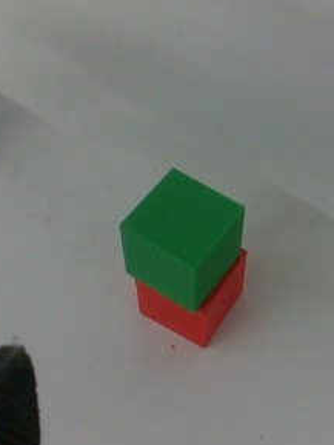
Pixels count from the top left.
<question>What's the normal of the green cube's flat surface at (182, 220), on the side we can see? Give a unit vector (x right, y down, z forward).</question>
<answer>[-0.01, -0.51, -0.86]</answer>
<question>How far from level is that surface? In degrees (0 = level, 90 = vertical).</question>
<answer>2 degrees.</answer>
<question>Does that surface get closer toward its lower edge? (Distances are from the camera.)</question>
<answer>Yes.</answer>
